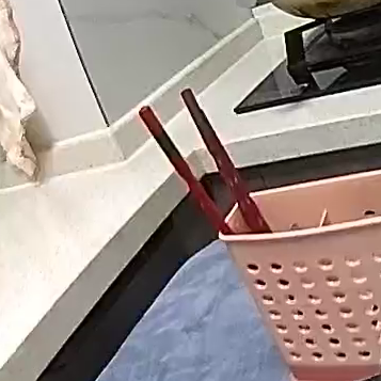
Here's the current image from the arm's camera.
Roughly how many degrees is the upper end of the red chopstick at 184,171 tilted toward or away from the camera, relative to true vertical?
0°.
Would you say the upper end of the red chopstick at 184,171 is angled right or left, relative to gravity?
Left.
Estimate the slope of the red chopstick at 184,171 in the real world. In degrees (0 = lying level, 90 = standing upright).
80°.
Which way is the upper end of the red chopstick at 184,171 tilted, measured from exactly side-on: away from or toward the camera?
Toward.
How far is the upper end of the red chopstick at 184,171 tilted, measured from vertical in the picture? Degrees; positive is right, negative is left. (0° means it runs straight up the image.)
-34
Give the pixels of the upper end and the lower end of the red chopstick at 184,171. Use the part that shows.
142,106 and 227,235
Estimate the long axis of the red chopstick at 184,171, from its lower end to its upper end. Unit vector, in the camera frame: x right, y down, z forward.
x=-0.54, y=-0.77, z=-0.36
